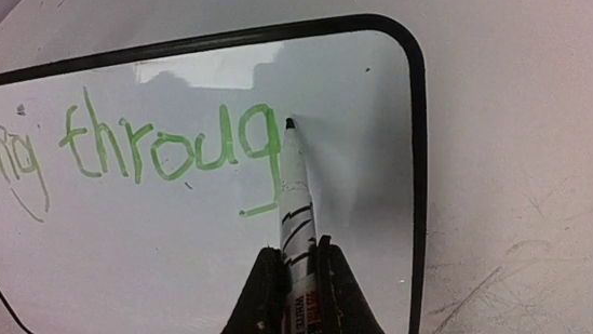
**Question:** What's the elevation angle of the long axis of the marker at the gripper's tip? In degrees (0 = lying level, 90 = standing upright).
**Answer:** 28°

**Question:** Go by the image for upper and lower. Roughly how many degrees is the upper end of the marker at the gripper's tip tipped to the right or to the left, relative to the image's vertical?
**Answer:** 5° to the left

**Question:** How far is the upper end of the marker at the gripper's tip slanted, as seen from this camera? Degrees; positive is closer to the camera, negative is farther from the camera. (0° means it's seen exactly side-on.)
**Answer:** -51

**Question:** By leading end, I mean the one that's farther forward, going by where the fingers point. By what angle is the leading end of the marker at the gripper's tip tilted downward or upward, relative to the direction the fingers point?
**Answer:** 5° downward

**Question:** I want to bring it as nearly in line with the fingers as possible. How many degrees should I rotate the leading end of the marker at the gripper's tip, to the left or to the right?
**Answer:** turn it 3° to the right

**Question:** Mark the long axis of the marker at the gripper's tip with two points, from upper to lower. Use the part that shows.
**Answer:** [288, 118] and [307, 333]

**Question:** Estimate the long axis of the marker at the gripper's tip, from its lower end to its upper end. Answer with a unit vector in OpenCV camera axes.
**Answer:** x=-0.05, y=-0.57, z=0.82

